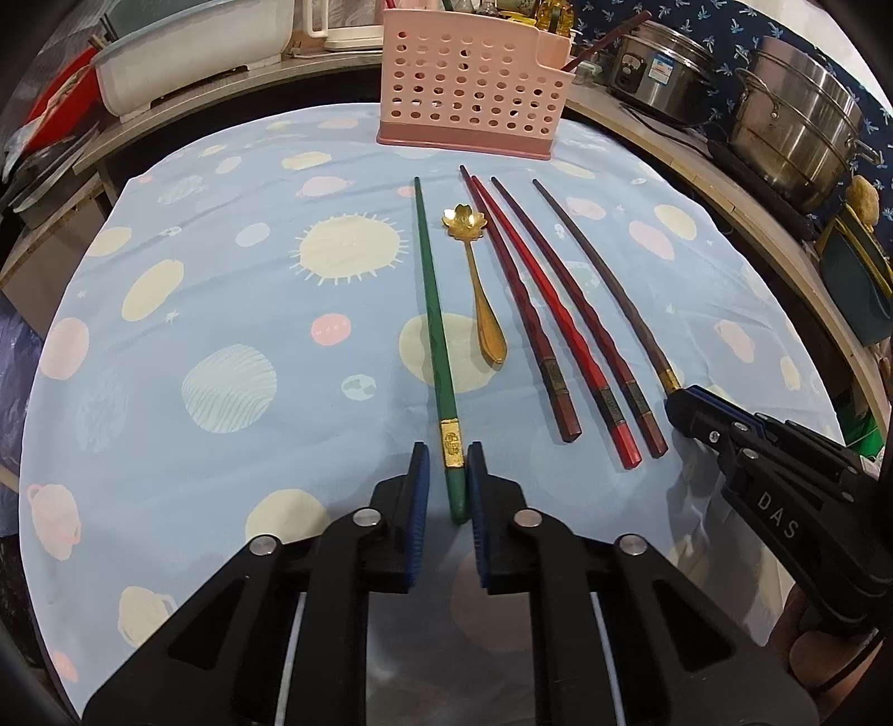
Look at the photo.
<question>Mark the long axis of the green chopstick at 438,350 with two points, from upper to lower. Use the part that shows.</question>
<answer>416,177 and 461,523</answer>
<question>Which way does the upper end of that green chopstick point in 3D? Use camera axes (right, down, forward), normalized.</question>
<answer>x=-0.12, y=-0.83, z=0.55</answer>
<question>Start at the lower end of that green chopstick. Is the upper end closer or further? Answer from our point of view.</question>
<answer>Further</answer>
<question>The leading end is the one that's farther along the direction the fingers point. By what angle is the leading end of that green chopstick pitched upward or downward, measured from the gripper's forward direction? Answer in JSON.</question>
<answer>{"direction": "up", "degrees": 41}</answer>
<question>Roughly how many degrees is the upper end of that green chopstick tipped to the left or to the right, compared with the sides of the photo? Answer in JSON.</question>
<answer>{"direction": "left", "degrees": 7}</answer>
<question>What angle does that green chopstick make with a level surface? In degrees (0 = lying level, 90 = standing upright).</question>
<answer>1 degree</answer>
